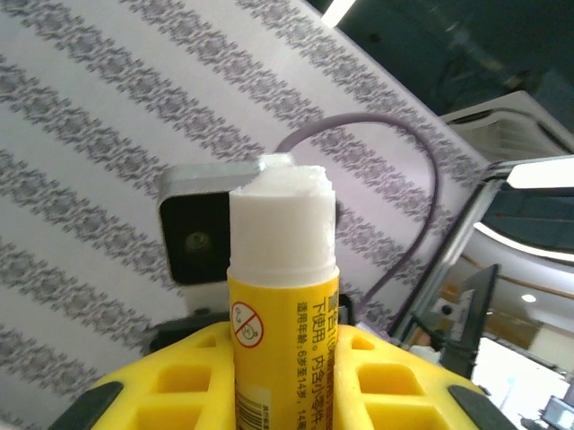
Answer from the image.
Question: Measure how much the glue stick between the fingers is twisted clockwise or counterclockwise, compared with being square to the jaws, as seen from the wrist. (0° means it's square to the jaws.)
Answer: counterclockwise by 3 degrees

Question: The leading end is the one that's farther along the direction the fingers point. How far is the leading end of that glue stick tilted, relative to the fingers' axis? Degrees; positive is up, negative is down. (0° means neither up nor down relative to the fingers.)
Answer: 67

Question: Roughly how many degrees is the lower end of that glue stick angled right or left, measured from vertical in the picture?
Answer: right by 3 degrees

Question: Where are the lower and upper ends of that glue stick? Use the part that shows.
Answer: x=290, y=429 and x=278, y=165

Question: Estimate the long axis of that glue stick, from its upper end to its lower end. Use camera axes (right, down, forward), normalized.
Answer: [0.04, 1.00, 0.05]

